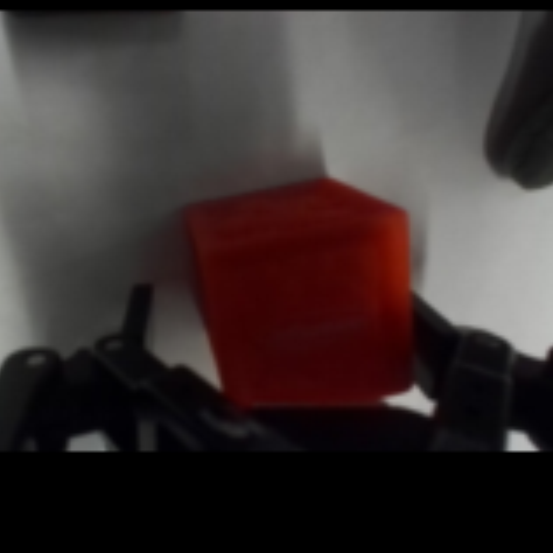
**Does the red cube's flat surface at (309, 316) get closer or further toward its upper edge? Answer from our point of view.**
Closer

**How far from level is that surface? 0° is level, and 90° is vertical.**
1°

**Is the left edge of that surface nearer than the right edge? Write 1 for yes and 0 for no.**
1

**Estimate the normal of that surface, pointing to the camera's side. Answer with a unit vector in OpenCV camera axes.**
x=0.25, y=0.36, z=-0.90

